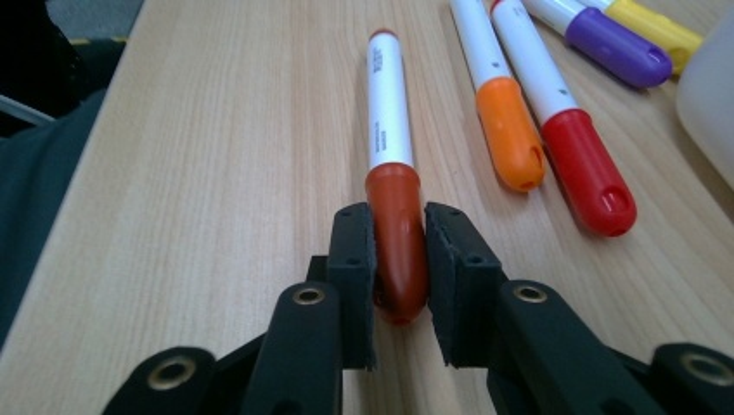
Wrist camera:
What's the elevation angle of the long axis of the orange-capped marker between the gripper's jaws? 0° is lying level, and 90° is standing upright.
1 degree
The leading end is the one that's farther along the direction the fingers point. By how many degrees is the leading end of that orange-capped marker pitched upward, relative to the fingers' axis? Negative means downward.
39
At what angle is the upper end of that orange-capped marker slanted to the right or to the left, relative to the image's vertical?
left by 6 degrees
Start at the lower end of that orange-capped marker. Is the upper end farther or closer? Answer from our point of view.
farther
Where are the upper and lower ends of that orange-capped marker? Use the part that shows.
column 379, row 30 and column 407, row 324
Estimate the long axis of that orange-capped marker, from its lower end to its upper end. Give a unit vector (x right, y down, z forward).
(-0.04, -0.84, 0.54)
